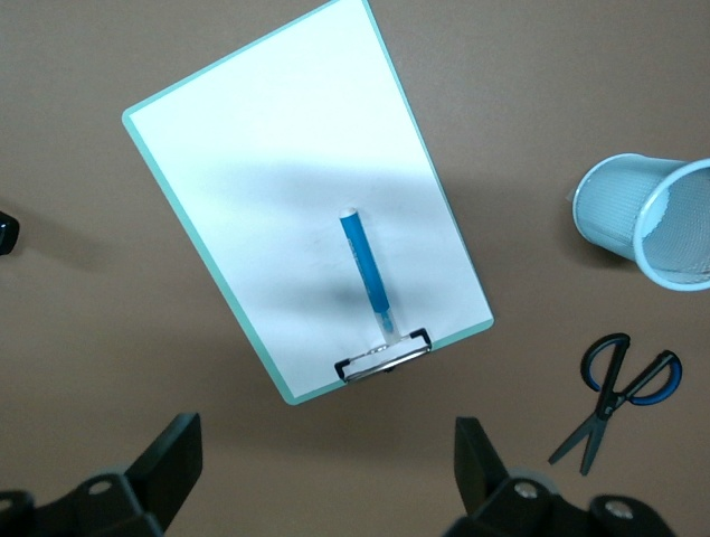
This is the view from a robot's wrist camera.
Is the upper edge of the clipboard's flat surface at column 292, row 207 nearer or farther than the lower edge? Nearer
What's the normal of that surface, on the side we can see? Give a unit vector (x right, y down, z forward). x=-0.03, y=0.28, z=-0.96
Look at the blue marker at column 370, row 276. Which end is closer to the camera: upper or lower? Upper
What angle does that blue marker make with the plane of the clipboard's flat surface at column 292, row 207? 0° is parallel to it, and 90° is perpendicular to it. 3 deg
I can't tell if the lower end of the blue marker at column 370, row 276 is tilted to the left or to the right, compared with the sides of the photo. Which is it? Right
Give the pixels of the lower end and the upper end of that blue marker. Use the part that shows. column 393, row 343 and column 347, row 209
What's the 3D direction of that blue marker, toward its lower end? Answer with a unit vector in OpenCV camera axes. x=0.32, y=0.90, z=0.30
